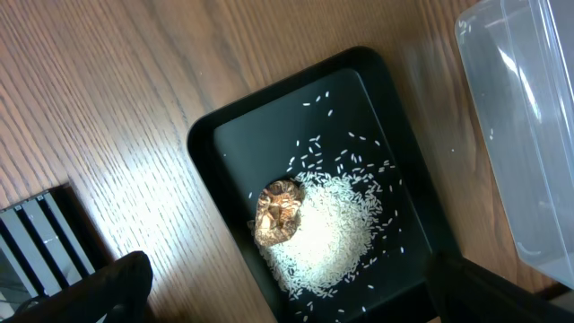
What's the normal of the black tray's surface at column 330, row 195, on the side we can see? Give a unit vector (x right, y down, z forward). [0.10, 0.11, -0.99]
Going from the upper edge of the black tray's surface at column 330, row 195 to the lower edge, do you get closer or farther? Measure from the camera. farther
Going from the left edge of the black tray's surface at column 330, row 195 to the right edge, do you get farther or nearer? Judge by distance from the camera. farther
